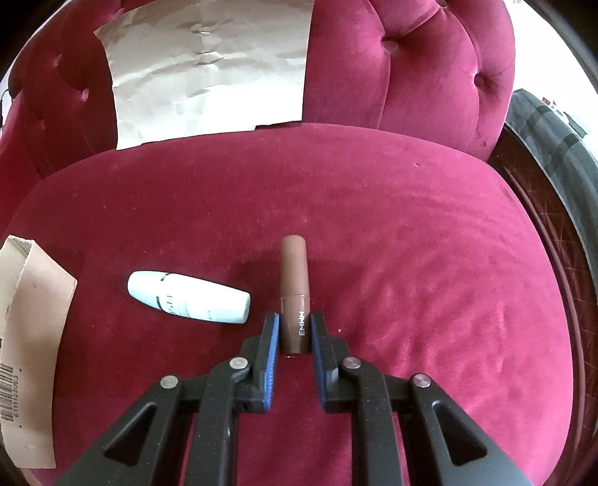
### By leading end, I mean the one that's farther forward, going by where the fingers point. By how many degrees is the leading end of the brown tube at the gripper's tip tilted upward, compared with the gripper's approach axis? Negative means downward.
43

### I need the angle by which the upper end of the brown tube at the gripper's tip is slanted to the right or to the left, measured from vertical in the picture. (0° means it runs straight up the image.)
To the left by 1°.

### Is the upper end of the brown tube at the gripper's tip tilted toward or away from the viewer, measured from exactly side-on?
Away from the viewer.

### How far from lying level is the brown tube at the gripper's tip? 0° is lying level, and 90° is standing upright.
3°.

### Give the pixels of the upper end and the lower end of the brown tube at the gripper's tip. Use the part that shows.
(x=293, y=235) and (x=296, y=355)

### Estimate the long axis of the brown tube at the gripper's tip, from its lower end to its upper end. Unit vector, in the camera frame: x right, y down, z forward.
x=-0.03, y=-0.80, z=0.59

